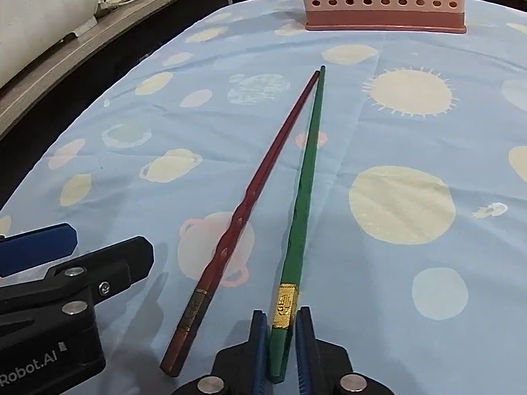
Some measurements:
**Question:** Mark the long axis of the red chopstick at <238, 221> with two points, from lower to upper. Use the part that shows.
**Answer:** <166, 375> and <318, 71>

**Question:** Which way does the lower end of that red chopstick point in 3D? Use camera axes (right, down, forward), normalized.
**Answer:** x=-0.35, y=0.73, z=-0.59

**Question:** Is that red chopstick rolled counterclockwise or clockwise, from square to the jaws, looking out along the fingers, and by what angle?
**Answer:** 26° clockwise.

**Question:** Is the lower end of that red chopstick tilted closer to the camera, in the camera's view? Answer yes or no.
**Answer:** Yes.

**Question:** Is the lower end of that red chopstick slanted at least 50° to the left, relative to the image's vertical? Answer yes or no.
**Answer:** No.

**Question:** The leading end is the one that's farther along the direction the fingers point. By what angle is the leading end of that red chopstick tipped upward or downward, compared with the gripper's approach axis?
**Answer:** 43° upward.

